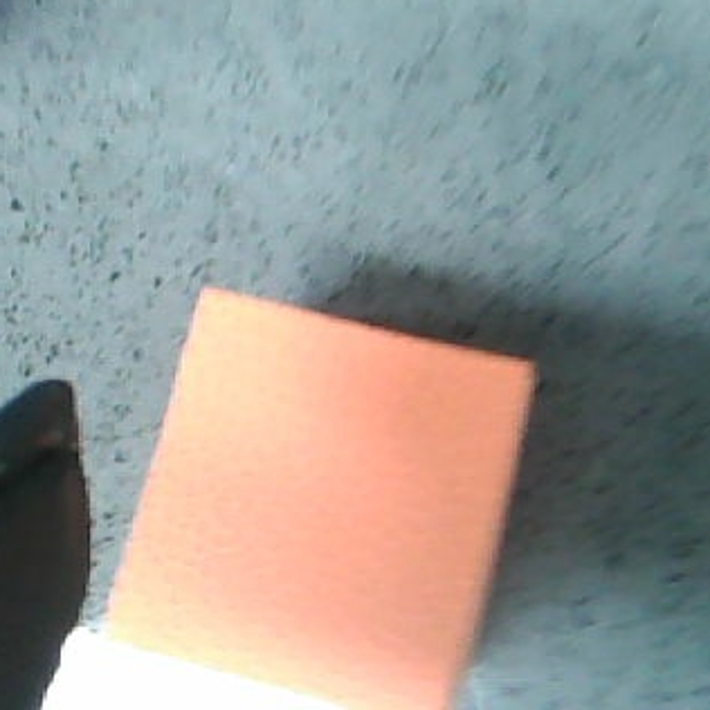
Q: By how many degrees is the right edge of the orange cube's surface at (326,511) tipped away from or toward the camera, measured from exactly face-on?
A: 9° toward the camera
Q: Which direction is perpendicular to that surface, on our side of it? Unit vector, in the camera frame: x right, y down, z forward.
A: x=-0.14, y=-0.07, z=-0.99
